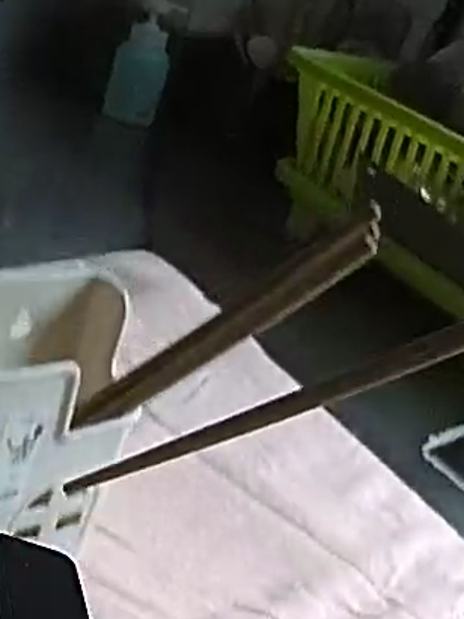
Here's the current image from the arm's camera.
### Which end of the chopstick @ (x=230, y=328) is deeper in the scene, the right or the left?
Left

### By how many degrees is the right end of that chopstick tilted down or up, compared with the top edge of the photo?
33° up

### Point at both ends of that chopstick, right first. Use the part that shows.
(x=385, y=225) and (x=72, y=426)

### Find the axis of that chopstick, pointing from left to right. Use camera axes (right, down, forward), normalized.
x=0.81, y=-0.52, z=-0.27

